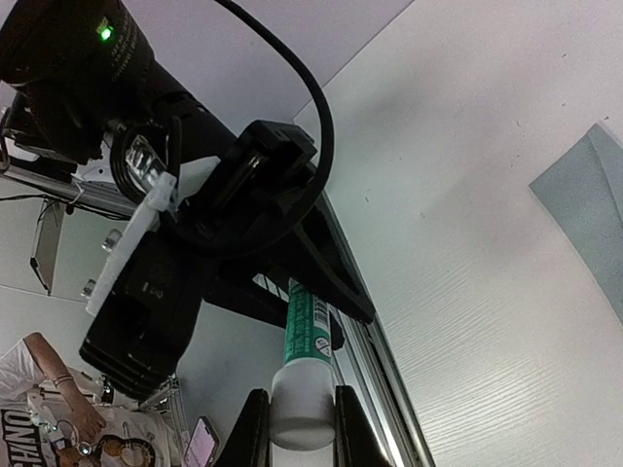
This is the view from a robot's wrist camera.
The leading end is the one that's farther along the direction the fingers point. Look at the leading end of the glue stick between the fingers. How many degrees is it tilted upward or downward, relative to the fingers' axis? 8 degrees down
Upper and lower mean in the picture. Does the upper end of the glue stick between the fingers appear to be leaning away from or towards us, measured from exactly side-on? away
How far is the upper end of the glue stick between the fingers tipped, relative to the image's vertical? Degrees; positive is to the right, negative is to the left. 3
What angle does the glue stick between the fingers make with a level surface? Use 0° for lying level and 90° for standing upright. 37 degrees
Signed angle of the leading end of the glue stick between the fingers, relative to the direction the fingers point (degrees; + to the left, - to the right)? -3
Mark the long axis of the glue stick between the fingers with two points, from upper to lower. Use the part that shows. (310, 281) and (300, 450)
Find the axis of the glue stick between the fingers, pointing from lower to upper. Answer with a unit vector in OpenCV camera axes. x=0.02, y=-0.32, z=0.95
